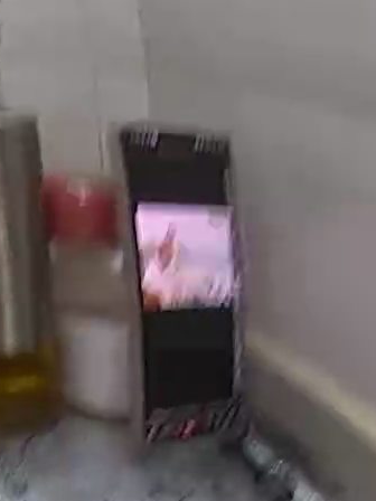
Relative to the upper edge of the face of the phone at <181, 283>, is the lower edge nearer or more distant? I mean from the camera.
more distant
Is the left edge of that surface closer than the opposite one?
yes
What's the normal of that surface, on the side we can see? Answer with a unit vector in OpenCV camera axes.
(0.64, 0.08, -0.76)
